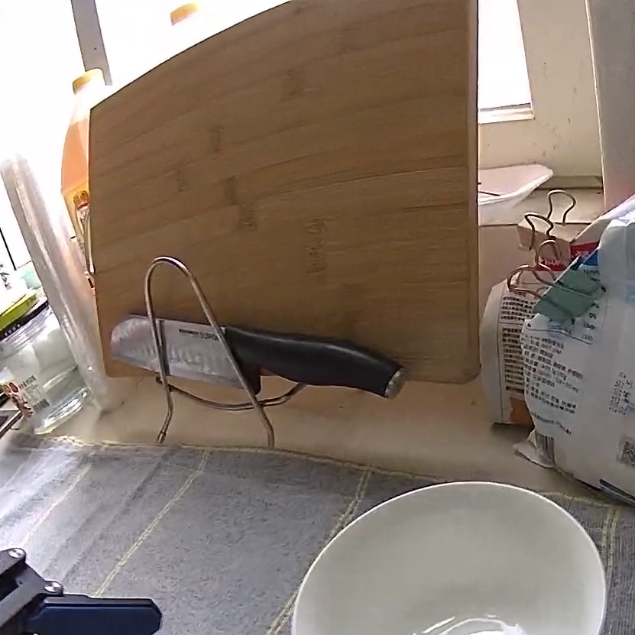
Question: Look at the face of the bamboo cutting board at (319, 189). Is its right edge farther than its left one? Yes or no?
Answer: No

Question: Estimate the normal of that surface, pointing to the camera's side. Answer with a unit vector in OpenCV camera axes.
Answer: (-0.61, 0.13, -0.78)

